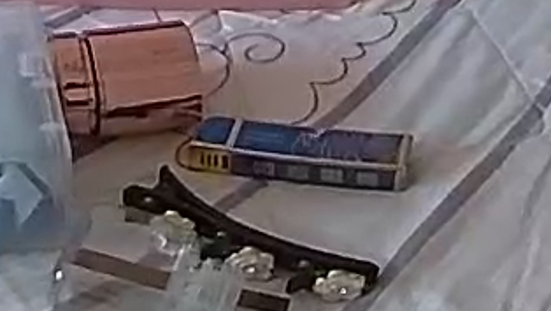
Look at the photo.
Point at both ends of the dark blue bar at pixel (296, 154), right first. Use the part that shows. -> (409, 165) and (183, 138)
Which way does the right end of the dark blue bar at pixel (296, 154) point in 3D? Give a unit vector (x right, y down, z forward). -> [0.98, 0.17, -0.12]
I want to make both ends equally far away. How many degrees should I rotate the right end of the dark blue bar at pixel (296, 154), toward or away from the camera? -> Turn it away from the camera by 6 degrees.
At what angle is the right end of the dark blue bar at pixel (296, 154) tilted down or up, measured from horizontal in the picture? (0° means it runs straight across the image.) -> Down by 7 degrees.
